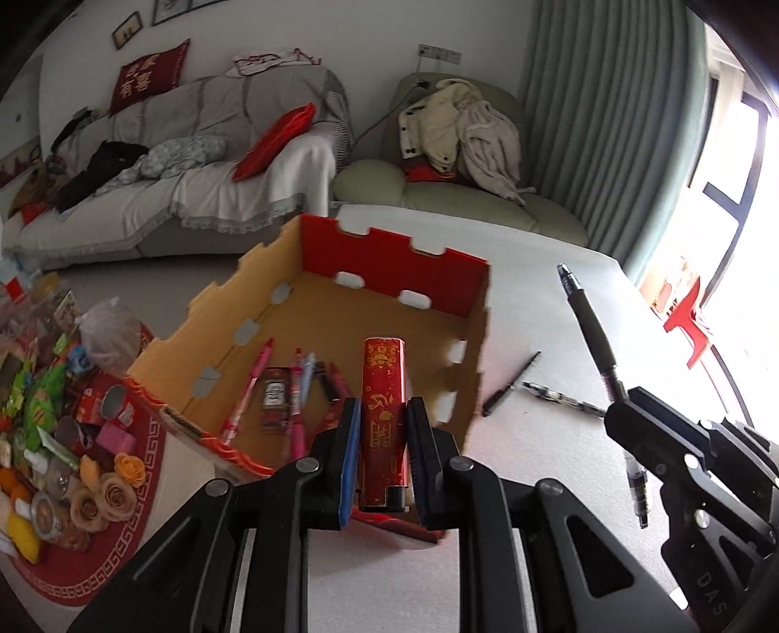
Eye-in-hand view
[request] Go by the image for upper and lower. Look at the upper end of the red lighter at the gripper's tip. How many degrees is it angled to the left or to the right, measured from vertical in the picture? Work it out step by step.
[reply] Ends: upper (x=382, y=338); lower (x=384, y=512)
Result: to the left by 1°
